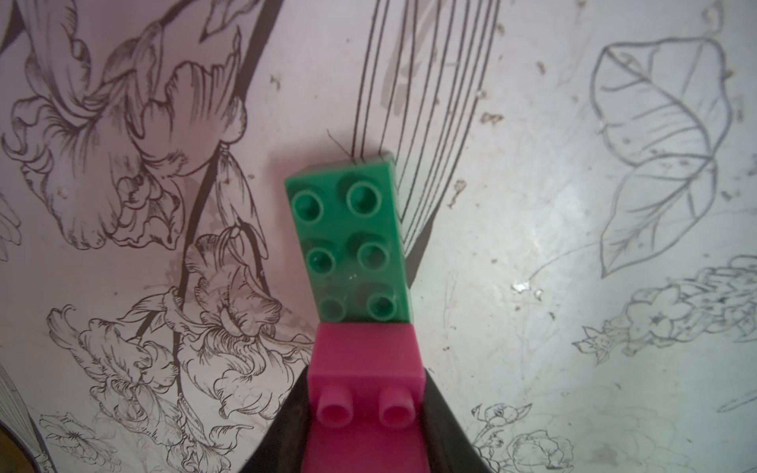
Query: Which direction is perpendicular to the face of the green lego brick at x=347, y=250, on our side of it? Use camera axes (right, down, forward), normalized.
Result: (0.00, 0.37, -0.93)
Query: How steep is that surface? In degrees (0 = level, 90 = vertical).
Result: 7°
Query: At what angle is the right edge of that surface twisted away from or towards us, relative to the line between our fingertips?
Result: 2° towards
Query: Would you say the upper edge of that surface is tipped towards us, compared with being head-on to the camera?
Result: Yes
